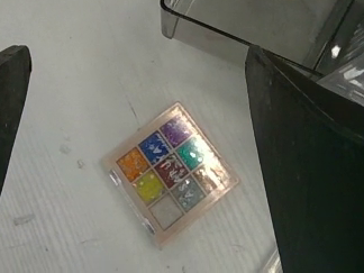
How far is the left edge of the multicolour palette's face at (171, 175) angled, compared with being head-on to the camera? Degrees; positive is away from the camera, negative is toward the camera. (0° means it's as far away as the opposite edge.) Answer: -4
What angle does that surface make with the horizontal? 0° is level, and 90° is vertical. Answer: 1°
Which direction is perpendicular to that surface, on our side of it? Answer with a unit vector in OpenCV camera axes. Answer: [0.10, -0.10, -0.99]
